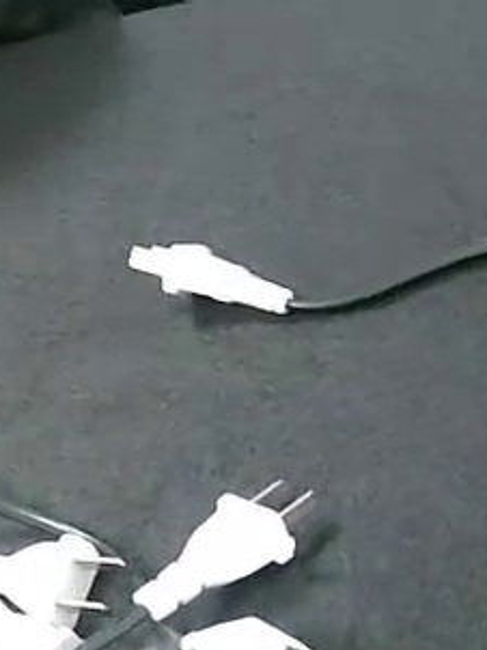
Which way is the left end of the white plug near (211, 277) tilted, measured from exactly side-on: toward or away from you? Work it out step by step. Ends: left (130, 252); right (290, 302)
Axis, right to left (right, down, forward): x=-0.88, y=-0.27, z=0.40
Result: Away.
